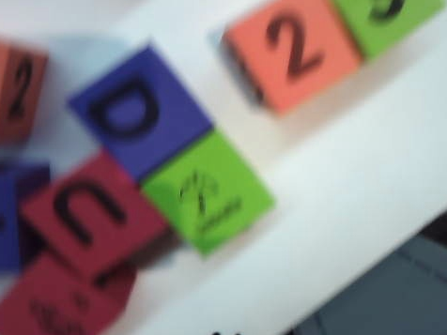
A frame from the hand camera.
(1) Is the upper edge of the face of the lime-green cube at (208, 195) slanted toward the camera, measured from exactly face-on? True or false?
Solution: True.
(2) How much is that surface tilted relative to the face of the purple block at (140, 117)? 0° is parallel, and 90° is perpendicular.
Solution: 1°.
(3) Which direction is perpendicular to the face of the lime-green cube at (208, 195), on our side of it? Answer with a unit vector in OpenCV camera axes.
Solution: x=0.08, y=0.17, z=-0.98
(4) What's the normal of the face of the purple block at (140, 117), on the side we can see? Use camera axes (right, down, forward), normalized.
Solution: x=0.07, y=0.15, z=-0.99
